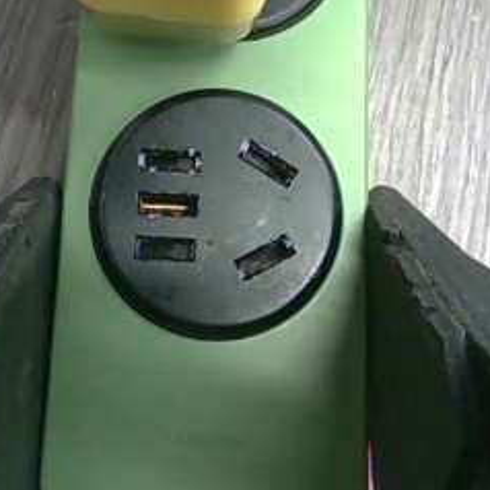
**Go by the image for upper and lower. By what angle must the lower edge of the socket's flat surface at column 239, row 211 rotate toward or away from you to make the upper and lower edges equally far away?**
turn it 11° away from me

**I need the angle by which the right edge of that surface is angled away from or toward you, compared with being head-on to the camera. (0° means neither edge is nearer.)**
6° away

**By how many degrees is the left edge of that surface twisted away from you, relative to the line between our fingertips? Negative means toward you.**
-4

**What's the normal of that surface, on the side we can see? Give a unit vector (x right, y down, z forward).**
x=0.10, y=-0.15, z=-0.98

